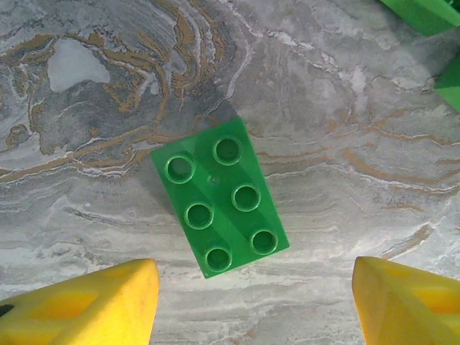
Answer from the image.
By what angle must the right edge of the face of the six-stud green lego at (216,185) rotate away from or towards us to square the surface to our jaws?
turn it 2 deg towards us
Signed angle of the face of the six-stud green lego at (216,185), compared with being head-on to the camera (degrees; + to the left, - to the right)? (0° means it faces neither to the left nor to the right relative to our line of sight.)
5
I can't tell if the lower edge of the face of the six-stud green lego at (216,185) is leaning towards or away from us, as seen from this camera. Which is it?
away
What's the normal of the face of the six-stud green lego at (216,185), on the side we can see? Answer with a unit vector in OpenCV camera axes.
x=-0.04, y=0.19, z=-0.98
